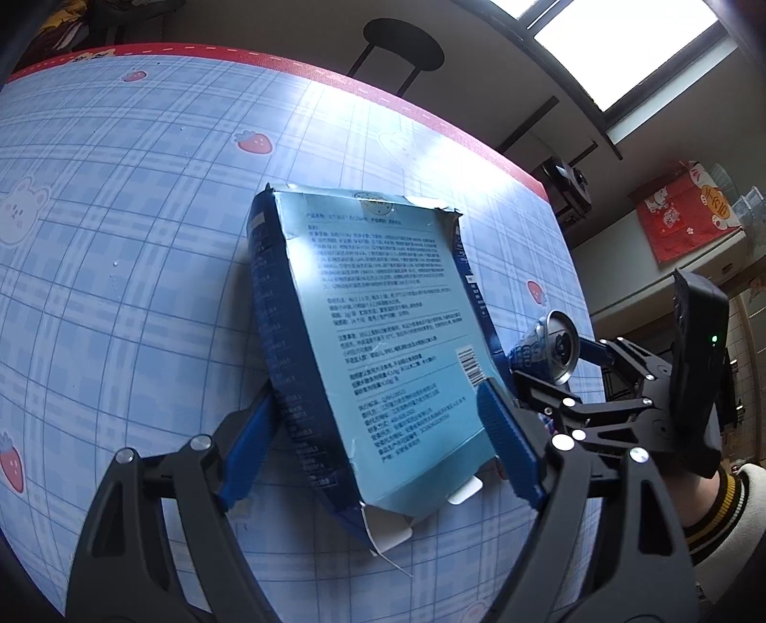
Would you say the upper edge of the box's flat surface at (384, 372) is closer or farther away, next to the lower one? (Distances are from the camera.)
Farther away.

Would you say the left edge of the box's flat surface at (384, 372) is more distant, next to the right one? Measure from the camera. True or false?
False.

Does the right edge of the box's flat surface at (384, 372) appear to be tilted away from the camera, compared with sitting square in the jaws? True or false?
True.

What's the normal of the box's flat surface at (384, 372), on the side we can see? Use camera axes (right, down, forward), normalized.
[0.56, -0.41, -0.72]

